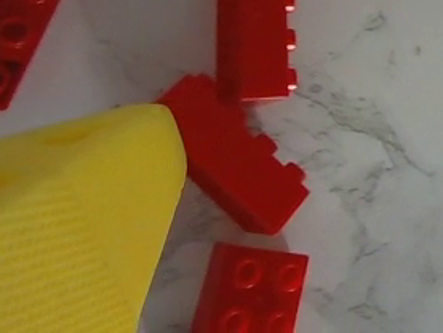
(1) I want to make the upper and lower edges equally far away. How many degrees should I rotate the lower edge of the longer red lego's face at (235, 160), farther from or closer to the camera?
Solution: Turn it 1 degree farther from the camera
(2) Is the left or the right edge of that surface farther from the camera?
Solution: The right edge
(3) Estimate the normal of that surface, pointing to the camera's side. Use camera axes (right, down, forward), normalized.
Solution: (0.26, -0.01, -0.97)
